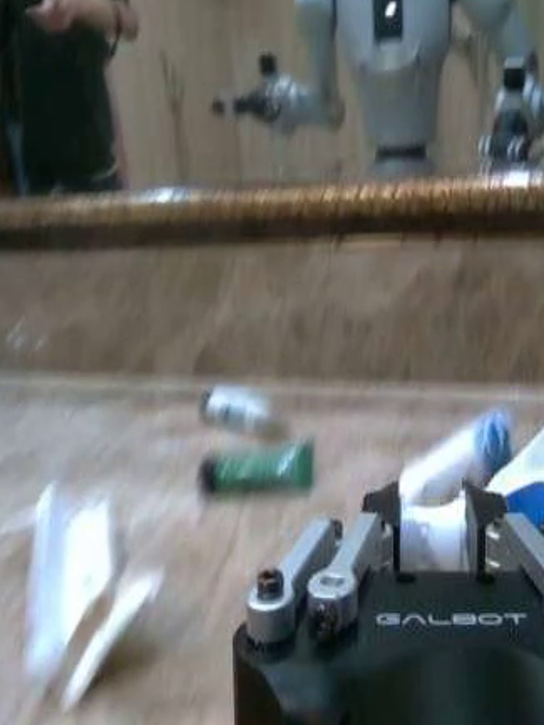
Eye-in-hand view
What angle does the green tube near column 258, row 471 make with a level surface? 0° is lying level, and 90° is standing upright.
17°
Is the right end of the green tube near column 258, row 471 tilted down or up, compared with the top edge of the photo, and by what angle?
7° up
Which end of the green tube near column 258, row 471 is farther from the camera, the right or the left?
the left end
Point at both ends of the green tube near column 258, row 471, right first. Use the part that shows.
column 314, row 464 and column 200, row 478
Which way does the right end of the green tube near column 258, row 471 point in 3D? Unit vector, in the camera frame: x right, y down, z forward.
(0.99, -0.07, -0.15)
